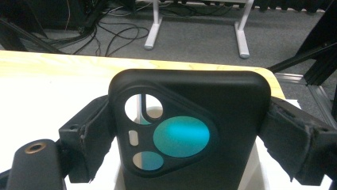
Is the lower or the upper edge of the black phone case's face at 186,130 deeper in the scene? Lower
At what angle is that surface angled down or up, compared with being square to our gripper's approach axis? 5 deg down
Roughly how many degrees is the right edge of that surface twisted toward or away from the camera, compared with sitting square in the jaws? 0 deg
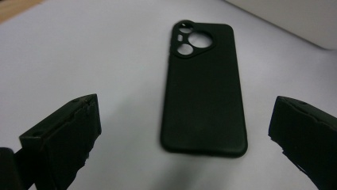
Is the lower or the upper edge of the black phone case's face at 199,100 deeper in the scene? Upper
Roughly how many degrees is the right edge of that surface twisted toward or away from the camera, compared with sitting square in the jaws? 1 deg toward
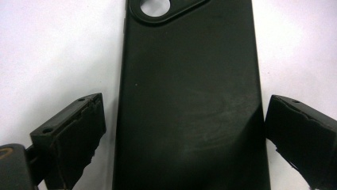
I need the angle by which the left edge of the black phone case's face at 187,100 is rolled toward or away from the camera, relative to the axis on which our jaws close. 1 deg toward
